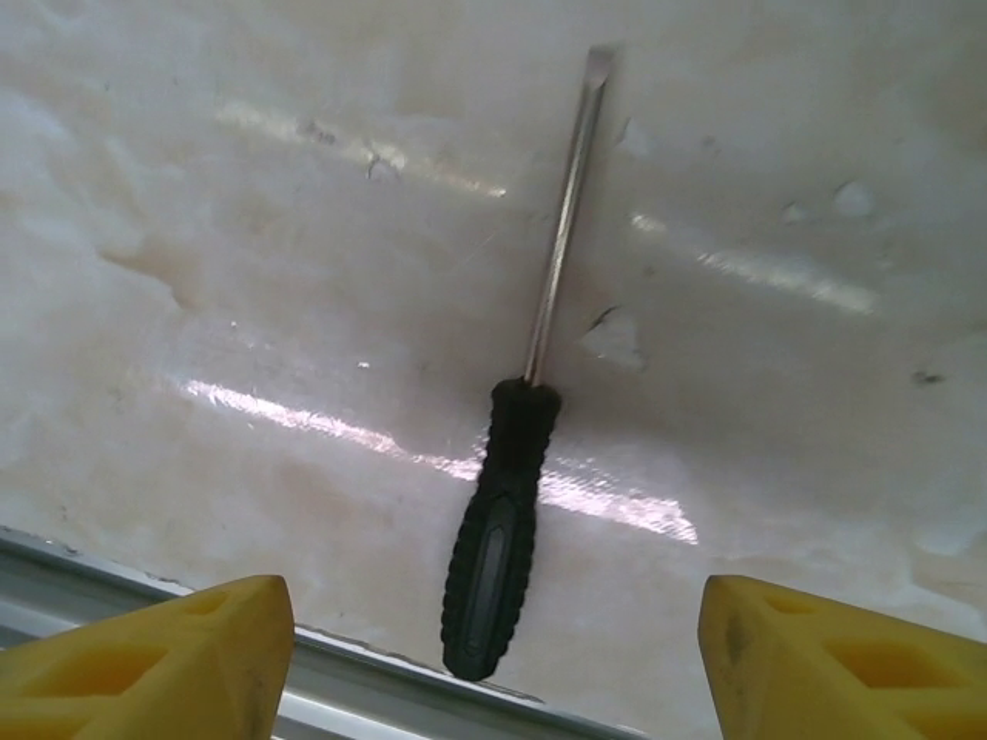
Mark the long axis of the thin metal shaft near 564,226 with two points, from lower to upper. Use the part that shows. 530,384 and 603,47
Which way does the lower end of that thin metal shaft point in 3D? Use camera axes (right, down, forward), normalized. x=-0.19, y=0.95, z=0.23
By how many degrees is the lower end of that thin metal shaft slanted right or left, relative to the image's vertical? left by 12 deg
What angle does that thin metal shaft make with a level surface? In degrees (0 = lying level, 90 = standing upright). 0 deg
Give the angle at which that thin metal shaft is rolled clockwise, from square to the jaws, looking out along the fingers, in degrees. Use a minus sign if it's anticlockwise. 11
